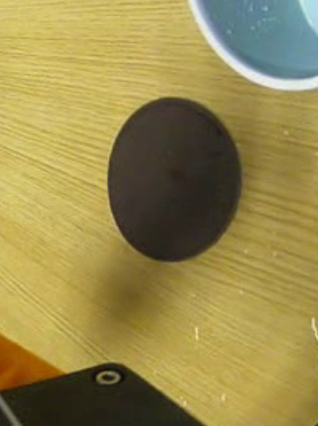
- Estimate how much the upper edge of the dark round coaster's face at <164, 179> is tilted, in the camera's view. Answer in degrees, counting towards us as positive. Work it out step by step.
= Normal (right, down, forward): [-0.63, 0.12, -0.76]
Result: 6
